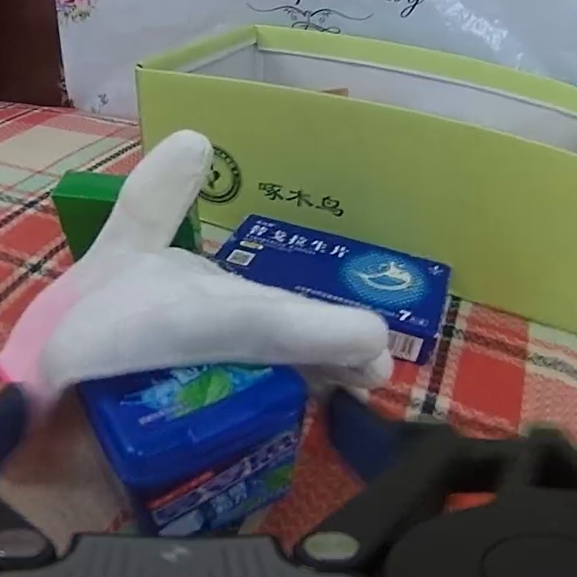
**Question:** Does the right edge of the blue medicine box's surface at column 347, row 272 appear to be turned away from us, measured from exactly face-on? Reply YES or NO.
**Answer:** YES

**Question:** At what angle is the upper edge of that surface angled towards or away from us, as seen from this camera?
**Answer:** 54 degrees away

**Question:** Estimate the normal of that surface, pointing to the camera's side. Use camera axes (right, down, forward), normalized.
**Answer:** (0.08, -0.78, -0.62)

